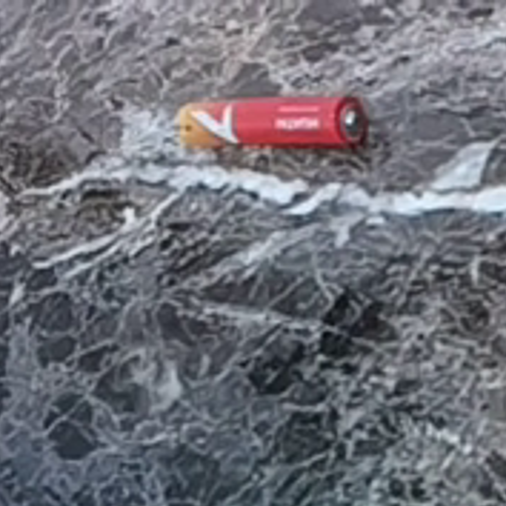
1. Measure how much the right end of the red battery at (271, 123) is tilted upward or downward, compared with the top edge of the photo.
Up by 1°.
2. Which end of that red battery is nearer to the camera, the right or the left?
Right.
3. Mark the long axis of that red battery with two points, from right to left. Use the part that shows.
(367, 124) and (176, 126)
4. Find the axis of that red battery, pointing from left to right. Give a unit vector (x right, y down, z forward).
[0.76, 0.07, -0.64]
